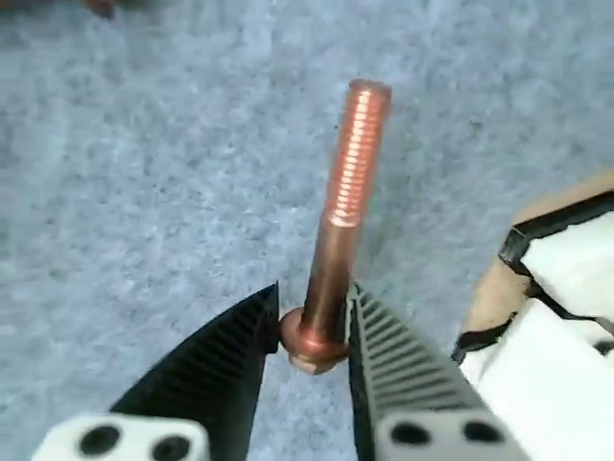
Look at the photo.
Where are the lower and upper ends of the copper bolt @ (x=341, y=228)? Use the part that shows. (x=308, y=372) and (x=375, y=81)
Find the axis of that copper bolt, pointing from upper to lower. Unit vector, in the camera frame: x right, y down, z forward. x=-0.18, y=0.91, z=0.37
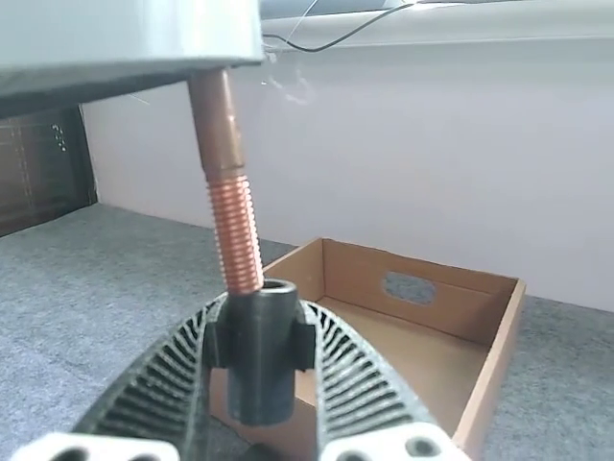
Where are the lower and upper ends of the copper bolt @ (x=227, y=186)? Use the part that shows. (x=249, y=293) and (x=204, y=71)
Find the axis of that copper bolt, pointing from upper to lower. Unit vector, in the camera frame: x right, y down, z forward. x=0.17, y=0.97, z=0.20
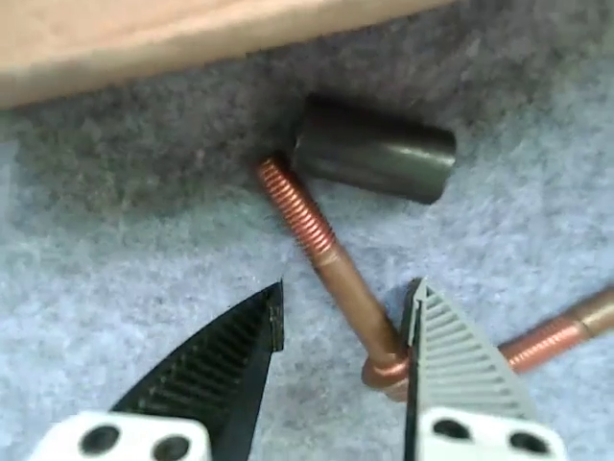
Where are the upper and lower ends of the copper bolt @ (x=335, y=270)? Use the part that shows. (x=268, y=158) and (x=409, y=392)
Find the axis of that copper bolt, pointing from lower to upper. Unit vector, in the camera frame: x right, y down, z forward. x=-0.50, y=-0.81, z=-0.30
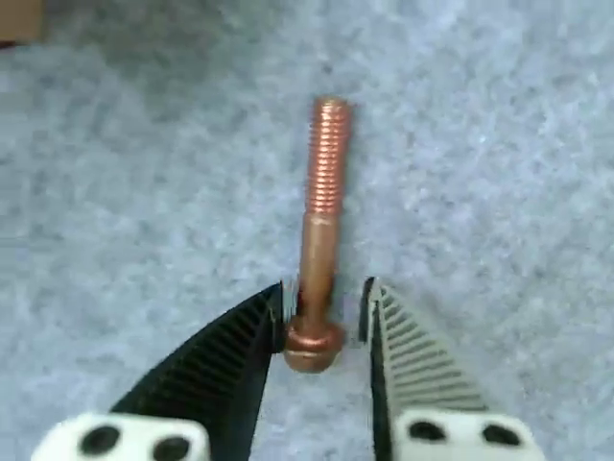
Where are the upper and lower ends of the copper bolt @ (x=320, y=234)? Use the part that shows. (x=333, y=97) and (x=308, y=372)
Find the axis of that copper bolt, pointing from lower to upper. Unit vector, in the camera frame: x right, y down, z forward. x=0.07, y=-0.91, z=-0.40
